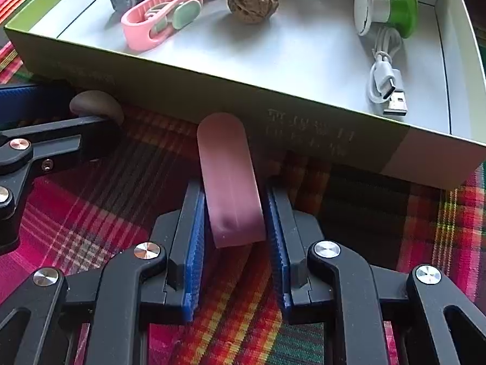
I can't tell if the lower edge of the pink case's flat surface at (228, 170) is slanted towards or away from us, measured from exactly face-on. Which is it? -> towards
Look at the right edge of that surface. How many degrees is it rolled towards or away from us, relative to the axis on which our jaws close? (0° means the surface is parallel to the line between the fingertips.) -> towards by 2°
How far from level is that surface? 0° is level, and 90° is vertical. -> 6°
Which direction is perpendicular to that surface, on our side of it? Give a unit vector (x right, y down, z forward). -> x=0.00, y=-0.33, z=-0.94
